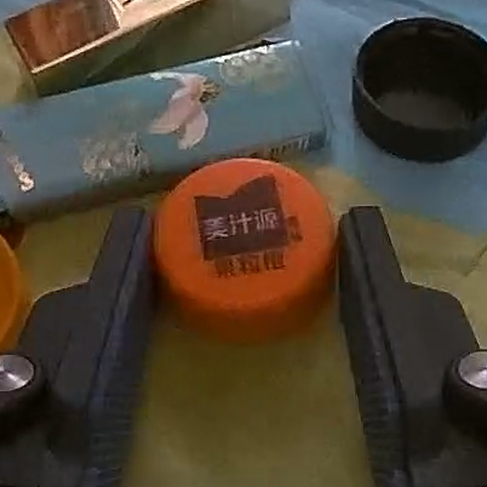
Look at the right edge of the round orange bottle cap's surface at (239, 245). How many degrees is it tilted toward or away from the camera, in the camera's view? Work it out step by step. Normal (right, down, forward): (-0.03, -0.44, -0.90)
Result: Toward by 3°
